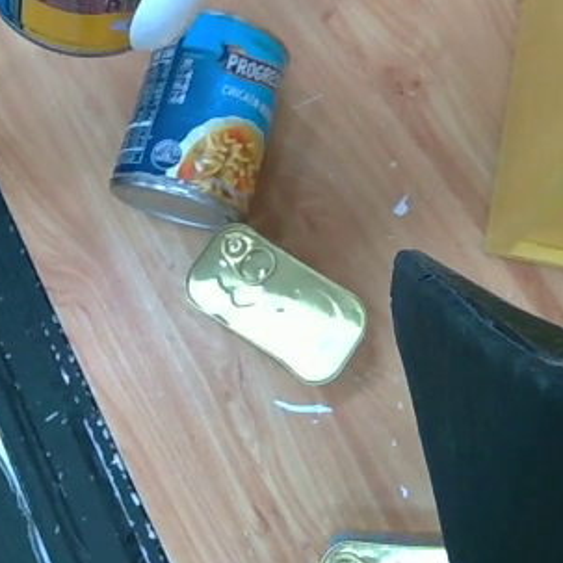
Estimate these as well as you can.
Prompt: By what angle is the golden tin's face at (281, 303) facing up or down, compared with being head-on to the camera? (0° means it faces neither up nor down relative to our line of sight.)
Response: Up by 7 degrees

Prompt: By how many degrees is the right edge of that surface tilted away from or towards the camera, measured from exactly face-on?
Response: Towards by 4 degrees

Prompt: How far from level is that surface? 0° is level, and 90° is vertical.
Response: 2 degrees

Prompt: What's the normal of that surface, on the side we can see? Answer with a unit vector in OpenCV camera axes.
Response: [-0.07, -0.14, -0.99]

